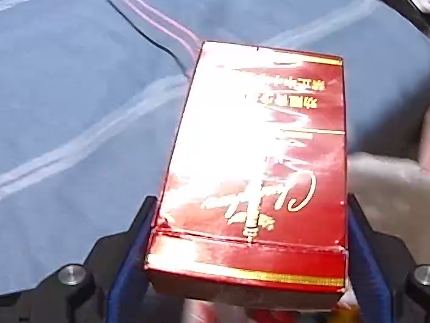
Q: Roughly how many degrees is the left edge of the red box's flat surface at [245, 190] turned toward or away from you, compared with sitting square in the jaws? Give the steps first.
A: Normal (right, down, forward): [-0.07, -0.47, -0.88]
Line between the fingertips: [1.00, 0.01, -0.07]
Result: 1° away.
